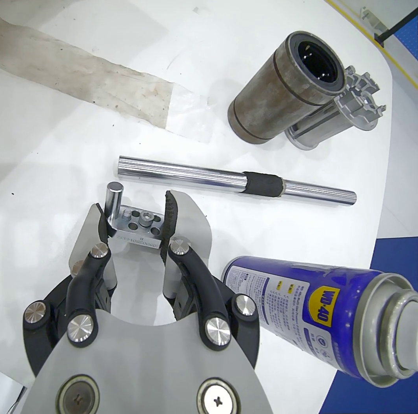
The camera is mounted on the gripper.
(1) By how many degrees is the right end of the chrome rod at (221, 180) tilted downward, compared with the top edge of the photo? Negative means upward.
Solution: 8
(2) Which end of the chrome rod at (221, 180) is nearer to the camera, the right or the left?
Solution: left
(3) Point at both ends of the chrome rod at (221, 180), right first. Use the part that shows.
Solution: (356, 199) and (117, 167)
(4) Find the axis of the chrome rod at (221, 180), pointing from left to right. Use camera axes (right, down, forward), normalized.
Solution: [0.92, 0.09, 0.38]
